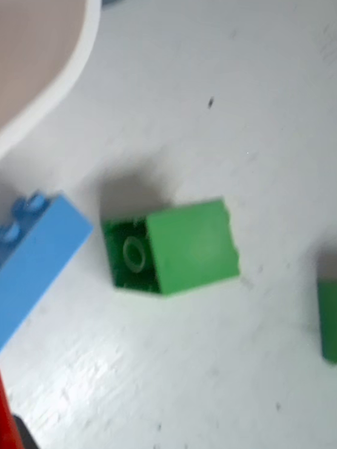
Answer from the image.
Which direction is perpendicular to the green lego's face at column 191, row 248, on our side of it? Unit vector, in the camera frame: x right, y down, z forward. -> (0.65, -0.06, -0.76)
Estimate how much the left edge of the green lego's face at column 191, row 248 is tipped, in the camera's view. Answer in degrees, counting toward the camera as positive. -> 43
